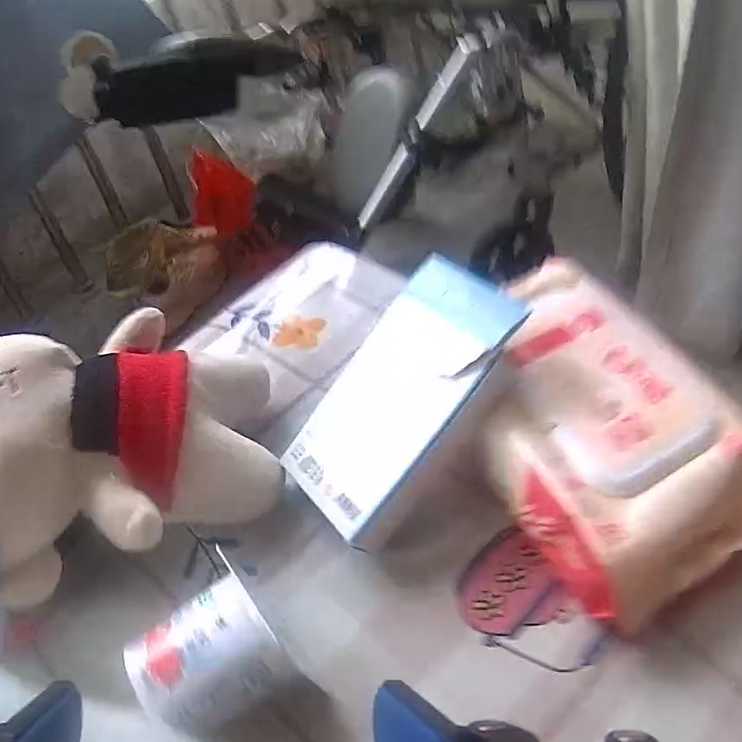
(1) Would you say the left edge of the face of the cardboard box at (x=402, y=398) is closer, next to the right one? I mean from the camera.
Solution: nope
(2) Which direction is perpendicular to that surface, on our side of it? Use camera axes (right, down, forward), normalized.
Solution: (-0.53, -0.37, -0.76)
